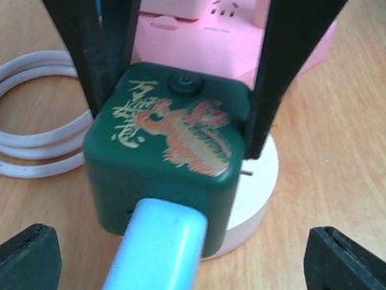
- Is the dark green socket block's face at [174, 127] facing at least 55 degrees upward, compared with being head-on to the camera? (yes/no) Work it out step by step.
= Normal (right, down, forward): [0.06, -0.64, -0.76]
Result: no
